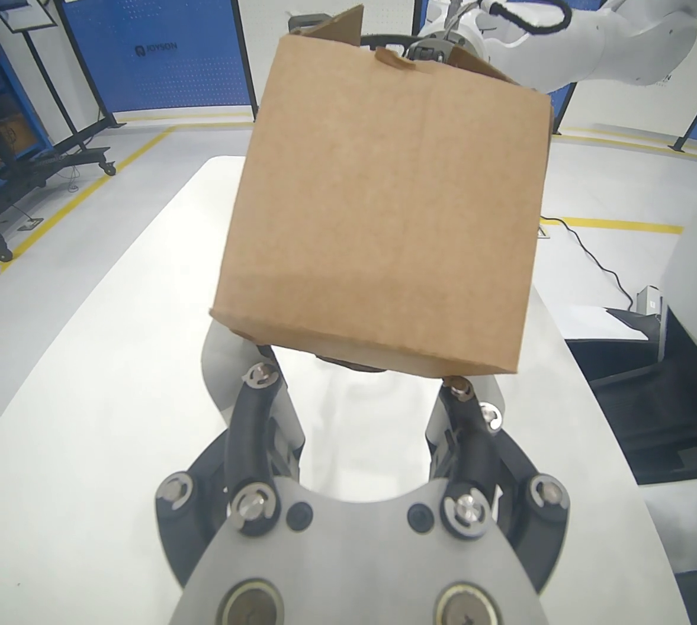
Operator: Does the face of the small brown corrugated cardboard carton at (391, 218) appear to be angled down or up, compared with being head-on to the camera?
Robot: Up.
